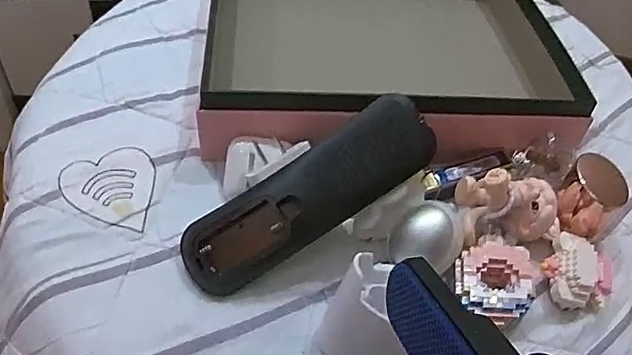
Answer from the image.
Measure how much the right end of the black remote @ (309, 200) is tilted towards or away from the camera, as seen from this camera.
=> 2° towards
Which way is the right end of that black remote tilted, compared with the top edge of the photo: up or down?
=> up
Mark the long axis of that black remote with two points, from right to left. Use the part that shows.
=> (422, 116) and (191, 277)
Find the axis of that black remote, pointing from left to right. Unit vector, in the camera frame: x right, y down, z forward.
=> [0.82, -0.57, 0.01]
